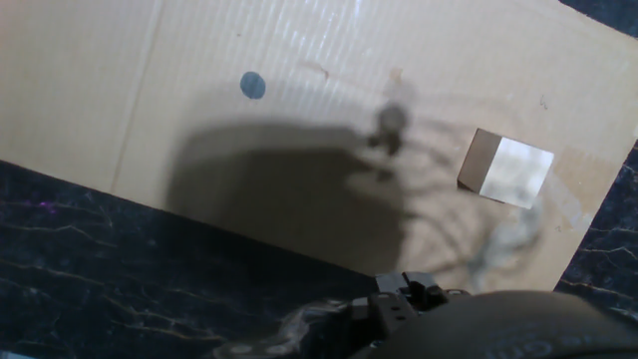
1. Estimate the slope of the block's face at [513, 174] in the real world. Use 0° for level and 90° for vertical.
1 degree
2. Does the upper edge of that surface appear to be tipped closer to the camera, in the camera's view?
Yes
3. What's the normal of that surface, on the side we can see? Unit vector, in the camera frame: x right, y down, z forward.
[0.06, 0.26, -0.96]
